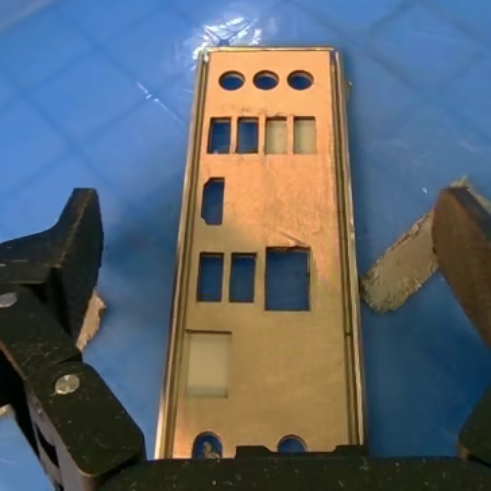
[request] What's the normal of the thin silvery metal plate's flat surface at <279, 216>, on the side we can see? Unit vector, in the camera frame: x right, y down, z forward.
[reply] (-0.06, -0.45, -0.89)
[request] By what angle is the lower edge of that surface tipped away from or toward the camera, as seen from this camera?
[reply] 29° toward.
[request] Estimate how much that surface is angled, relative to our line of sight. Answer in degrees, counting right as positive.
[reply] -1
